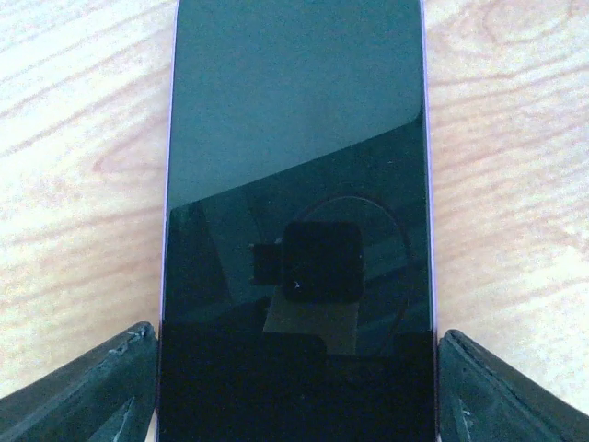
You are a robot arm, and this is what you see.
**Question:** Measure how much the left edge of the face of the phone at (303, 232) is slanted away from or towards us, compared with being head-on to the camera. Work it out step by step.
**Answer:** Normal (right, down, forward): (-0.03, -0.12, -0.99)
Result: 0 deg.

